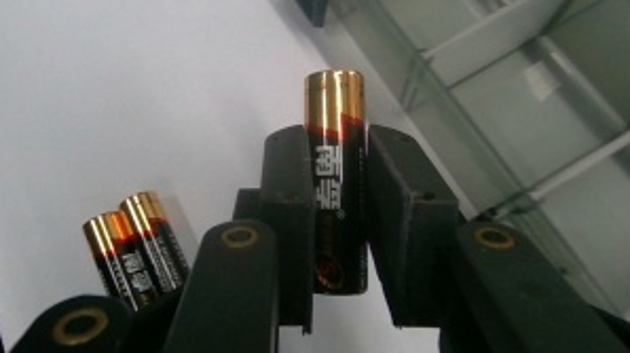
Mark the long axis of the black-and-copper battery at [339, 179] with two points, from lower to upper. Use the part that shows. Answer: [342, 292] and [336, 70]
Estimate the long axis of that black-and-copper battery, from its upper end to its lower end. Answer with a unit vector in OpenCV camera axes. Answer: x=0.03, y=1.00, z=0.01
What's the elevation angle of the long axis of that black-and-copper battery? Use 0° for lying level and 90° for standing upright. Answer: 15°
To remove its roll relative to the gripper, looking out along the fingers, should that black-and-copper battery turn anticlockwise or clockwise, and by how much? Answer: Turn it clockwise by 2°
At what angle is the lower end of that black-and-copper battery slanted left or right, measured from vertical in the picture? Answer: Right by 2°
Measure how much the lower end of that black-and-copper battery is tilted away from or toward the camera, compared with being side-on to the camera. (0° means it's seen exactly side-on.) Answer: Away from the camera by 1°
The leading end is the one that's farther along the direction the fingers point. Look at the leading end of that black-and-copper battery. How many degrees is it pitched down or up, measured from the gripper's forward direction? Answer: Up by 69°
